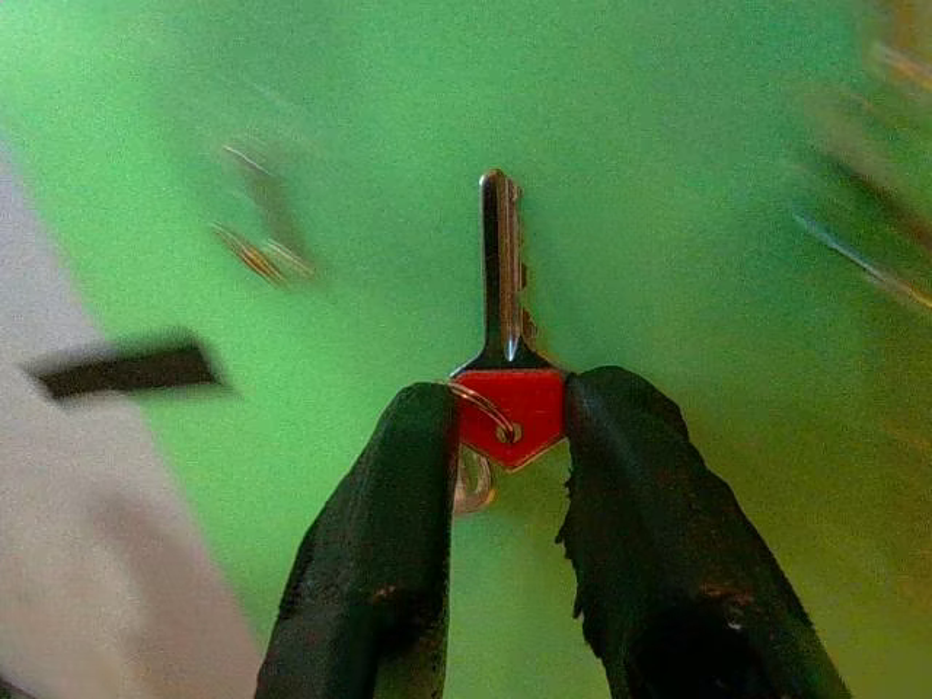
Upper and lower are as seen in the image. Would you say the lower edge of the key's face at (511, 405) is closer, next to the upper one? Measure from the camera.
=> No
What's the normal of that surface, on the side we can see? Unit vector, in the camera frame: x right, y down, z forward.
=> x=-0.16, y=0.17, z=-0.97
